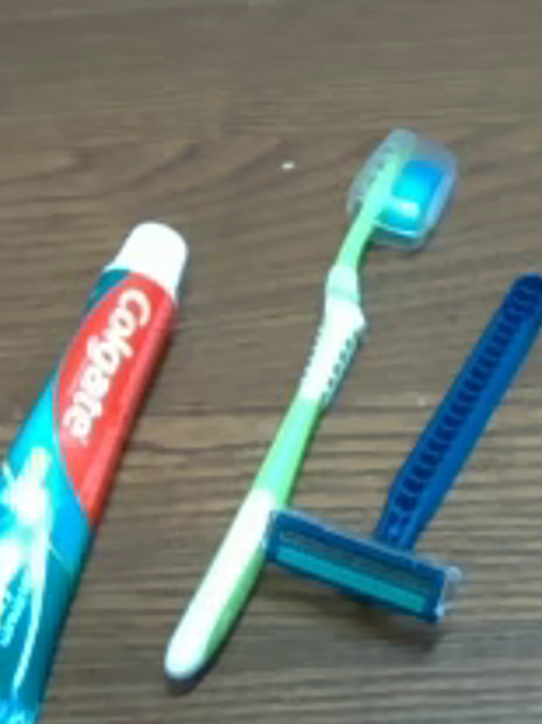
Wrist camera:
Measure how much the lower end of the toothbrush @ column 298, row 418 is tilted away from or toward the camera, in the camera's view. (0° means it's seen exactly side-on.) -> 46° toward
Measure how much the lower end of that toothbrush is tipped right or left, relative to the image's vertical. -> 22° left
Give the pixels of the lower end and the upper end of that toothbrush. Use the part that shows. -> column 188, row 686 and column 414, row 134
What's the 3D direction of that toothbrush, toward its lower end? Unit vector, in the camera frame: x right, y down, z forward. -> x=-0.30, y=0.64, z=-0.71
